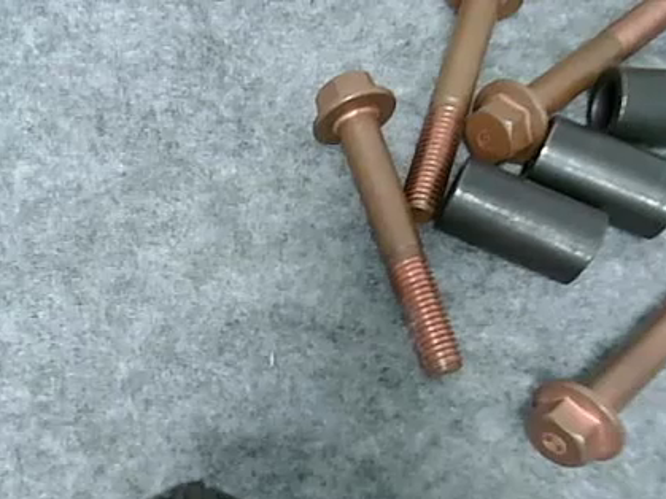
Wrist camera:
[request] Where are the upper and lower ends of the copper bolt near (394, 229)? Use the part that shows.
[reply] (338, 76) and (447, 373)
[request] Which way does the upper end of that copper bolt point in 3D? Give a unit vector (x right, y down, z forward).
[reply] x=-0.31, y=-0.88, z=0.36
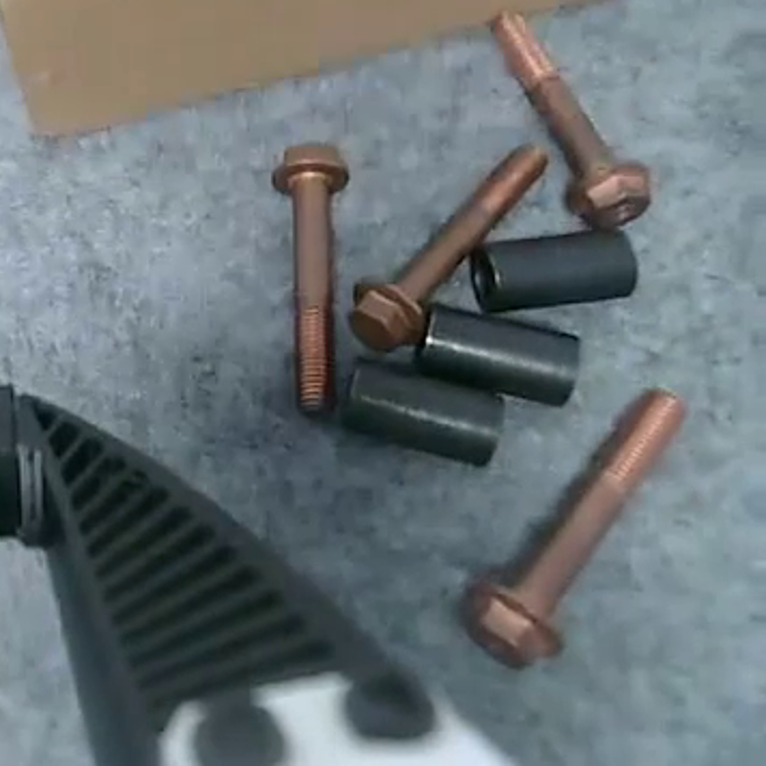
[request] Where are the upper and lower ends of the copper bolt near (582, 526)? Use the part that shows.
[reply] (670, 393) and (495, 657)
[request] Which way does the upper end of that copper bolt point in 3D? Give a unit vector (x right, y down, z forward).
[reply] x=0.55, y=-0.67, z=0.51
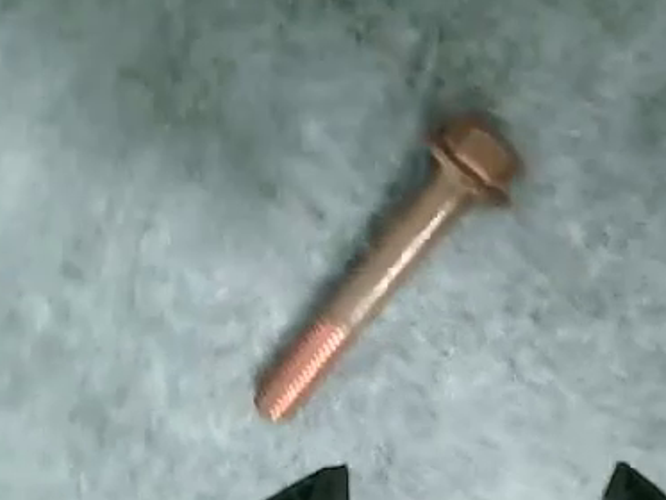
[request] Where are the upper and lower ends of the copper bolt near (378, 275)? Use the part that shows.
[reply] (496, 130) and (263, 415)
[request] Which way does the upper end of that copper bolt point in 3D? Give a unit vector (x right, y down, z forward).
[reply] x=0.60, y=-0.76, z=-0.25
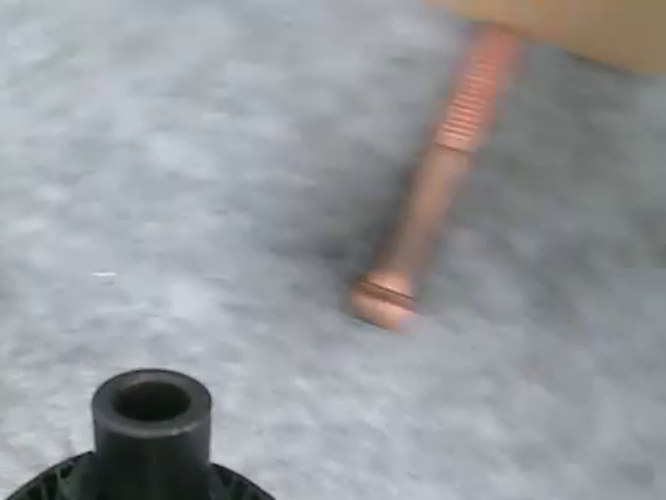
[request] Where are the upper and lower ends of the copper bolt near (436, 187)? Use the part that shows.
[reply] (504, 27) and (376, 324)
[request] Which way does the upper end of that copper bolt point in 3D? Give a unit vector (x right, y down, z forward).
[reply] x=0.37, y=-0.92, z=0.16
